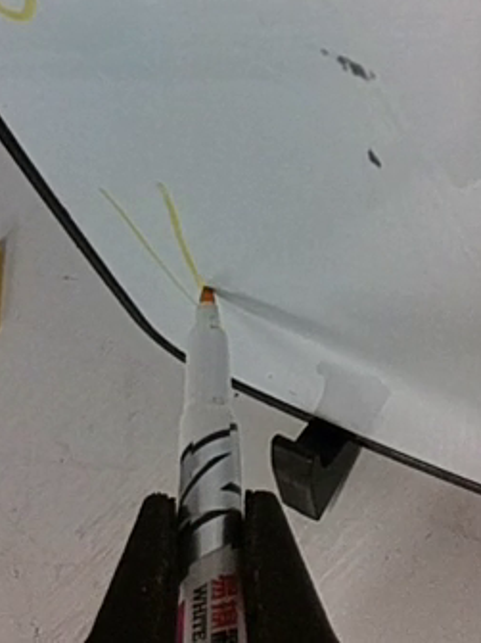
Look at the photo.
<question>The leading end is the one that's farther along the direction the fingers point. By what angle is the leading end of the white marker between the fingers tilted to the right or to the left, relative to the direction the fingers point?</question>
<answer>To the left by 1 degree</answer>
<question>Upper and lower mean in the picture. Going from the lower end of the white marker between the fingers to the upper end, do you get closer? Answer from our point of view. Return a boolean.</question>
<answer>False</answer>
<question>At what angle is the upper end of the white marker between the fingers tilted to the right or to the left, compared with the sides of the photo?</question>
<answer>To the left by 1 degree</answer>
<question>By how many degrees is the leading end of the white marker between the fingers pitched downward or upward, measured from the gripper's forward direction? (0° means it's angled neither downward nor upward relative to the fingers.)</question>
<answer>0 degrees</answer>
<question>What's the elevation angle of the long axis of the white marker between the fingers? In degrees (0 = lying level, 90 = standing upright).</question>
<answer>29 degrees</answer>
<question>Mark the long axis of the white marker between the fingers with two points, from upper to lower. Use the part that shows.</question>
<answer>(206, 288) and (213, 642)</answer>
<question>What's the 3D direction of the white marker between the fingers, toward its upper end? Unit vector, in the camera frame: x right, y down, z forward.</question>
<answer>[-0.05, -0.62, 0.78]</answer>
